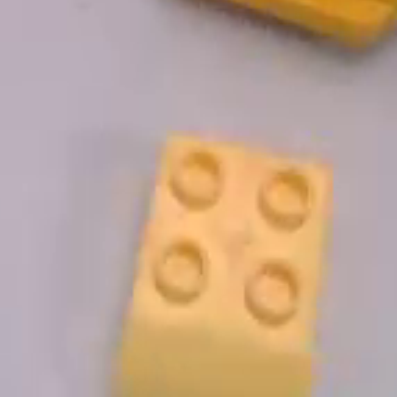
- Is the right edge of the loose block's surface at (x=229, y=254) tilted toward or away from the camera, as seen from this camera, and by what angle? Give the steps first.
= Normal (right, down, forward): x=0.05, y=-0.34, z=-0.94
Result: 5 degrees away.
